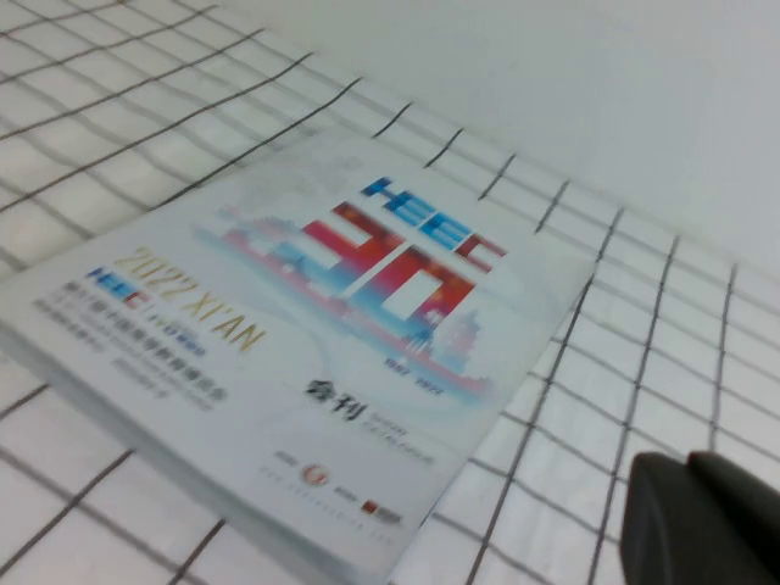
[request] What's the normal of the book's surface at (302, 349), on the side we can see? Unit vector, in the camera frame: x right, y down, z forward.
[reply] x=0.30, y=-0.75, z=-0.59
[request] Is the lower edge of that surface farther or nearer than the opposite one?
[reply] Nearer
